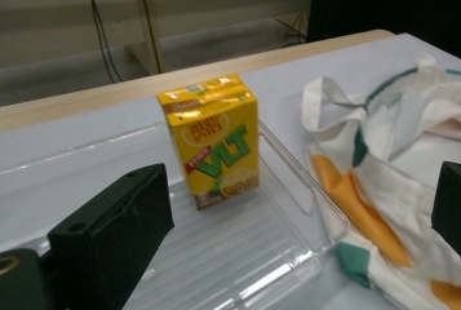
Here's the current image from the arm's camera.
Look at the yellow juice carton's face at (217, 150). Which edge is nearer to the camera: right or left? left
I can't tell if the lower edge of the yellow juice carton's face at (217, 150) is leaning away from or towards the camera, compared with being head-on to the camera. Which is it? away
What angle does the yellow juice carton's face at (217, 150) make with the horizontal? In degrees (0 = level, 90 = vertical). 88°
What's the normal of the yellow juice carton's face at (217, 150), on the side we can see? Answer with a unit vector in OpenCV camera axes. x=0.38, y=0.65, z=-0.66
